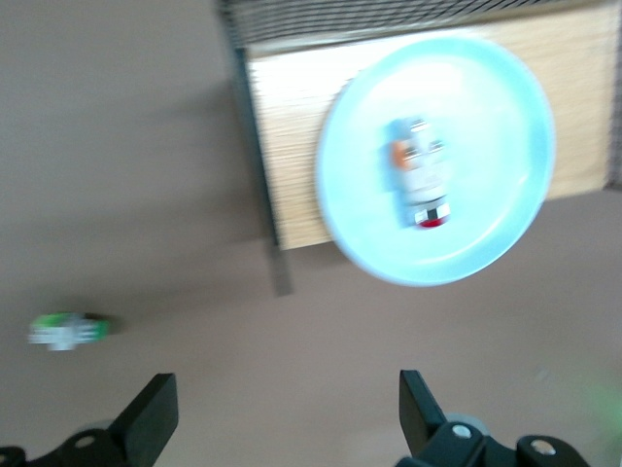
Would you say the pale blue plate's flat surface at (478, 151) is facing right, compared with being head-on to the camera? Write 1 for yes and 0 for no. 1
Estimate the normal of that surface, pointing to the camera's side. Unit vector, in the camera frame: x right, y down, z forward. (0.14, 0.27, -0.95)
